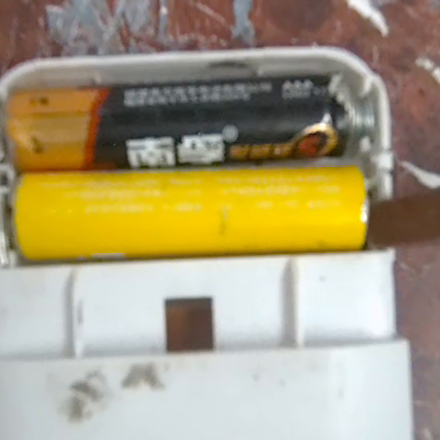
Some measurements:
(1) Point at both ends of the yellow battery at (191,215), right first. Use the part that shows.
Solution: (366,209) and (13,221)
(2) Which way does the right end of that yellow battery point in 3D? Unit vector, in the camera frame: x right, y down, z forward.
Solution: [1.00, -0.03, 0.02]
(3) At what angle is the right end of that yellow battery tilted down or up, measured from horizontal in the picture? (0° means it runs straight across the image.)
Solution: Up by 2°.
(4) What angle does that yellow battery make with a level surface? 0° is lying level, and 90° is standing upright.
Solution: 1°.
